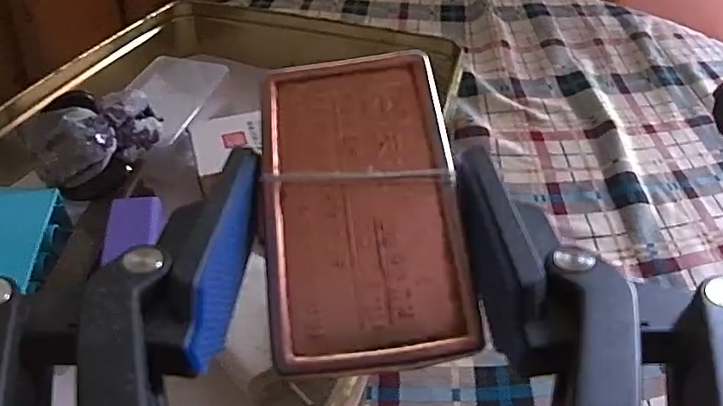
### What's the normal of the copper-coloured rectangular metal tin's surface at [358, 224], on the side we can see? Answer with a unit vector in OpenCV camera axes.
(-0.07, -0.38, -0.92)

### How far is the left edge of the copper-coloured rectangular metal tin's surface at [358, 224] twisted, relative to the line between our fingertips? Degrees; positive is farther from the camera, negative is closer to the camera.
6

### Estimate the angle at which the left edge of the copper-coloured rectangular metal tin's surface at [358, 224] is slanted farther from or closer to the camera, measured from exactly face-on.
Farther by 5 degrees

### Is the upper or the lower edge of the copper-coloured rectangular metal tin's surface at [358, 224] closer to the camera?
Lower

